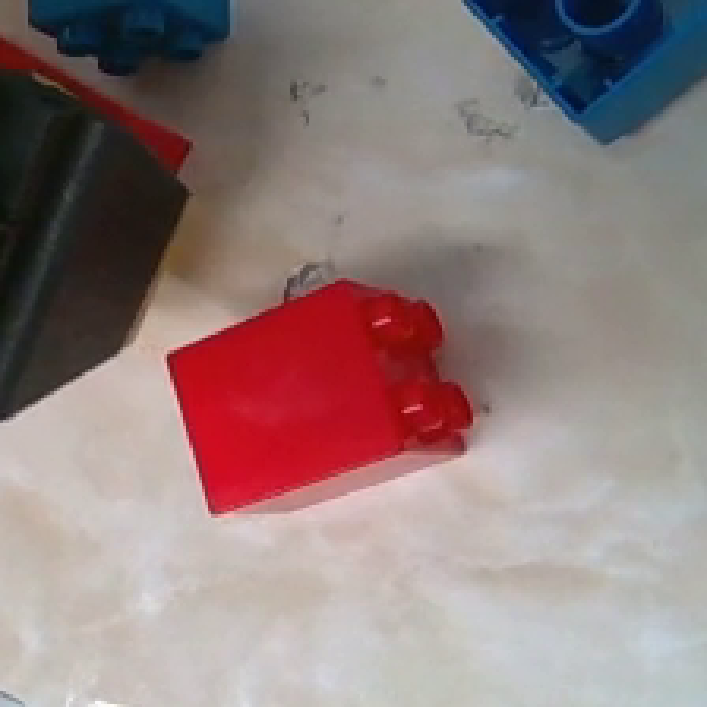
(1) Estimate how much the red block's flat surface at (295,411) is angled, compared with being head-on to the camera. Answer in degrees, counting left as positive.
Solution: 25
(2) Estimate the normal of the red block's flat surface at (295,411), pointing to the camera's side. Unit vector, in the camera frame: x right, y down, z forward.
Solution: (-0.39, -0.08, -0.92)
